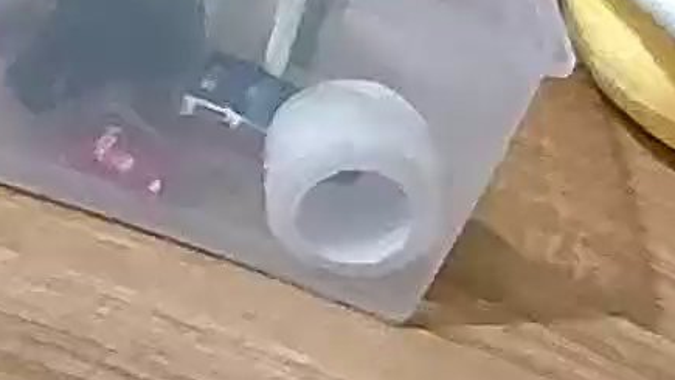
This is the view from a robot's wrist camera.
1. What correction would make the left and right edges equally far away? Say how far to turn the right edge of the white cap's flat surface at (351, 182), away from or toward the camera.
Turn it away from the camera by 5 degrees
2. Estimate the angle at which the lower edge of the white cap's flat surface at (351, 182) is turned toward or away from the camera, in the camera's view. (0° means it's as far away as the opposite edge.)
Away from the camera by 38 degrees
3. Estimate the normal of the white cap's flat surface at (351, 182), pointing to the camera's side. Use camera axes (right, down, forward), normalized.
x=-0.09, y=0.62, z=-0.78
